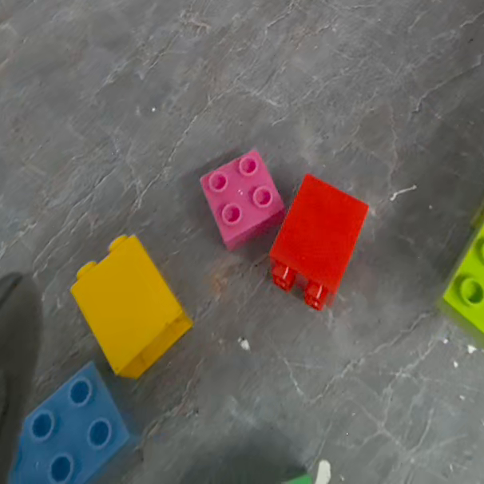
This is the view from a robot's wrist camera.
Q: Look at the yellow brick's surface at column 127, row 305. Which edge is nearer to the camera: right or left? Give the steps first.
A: Normal (right, down, forward): [-0.08, -0.24, -0.97]
Result: the right edge
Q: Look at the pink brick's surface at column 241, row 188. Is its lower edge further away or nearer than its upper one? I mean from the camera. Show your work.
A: Normal (right, down, forward): [-0.10, -0.25, -0.96]
Result: nearer
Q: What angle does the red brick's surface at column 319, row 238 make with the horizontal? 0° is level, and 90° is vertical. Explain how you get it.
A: Normal (right, down, forward): [-0.07, -0.24, -0.97]
Up: [-0.08, -0.24, -0.97]
Result: 0 degrees
